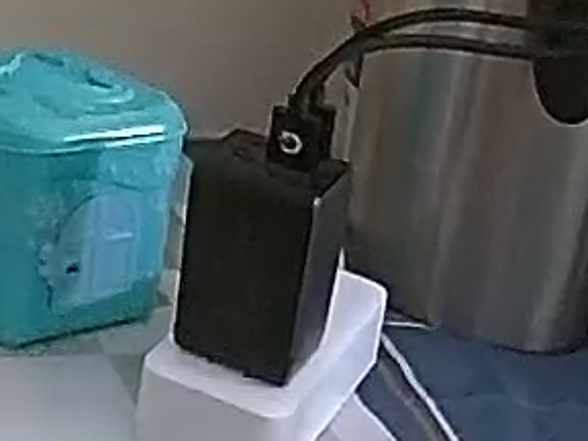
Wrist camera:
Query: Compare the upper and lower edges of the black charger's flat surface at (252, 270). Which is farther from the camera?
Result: The lower edge.
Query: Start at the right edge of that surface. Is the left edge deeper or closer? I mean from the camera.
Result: Deeper.
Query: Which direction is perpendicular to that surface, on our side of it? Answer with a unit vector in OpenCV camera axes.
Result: x=-0.31, y=0.34, z=-0.89
